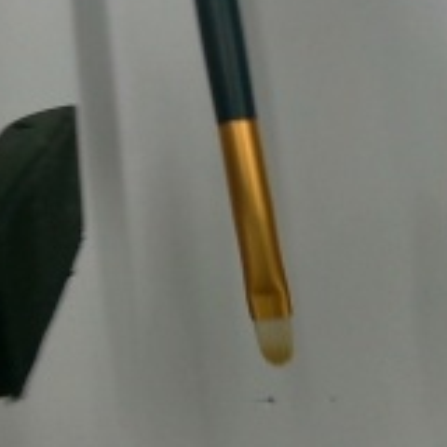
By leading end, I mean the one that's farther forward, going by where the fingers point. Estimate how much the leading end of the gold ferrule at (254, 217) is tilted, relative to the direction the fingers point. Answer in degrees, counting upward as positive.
71
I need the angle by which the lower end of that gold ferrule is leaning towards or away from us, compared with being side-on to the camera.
10° away
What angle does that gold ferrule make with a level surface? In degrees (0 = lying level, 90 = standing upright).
3°
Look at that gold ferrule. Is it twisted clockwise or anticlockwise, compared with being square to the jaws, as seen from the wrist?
anticlockwise
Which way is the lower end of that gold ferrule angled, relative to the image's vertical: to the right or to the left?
right
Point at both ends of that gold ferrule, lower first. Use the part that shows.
(272, 319) and (236, 120)
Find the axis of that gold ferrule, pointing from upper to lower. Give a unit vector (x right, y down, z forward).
x=0.18, y=0.97, z=0.17
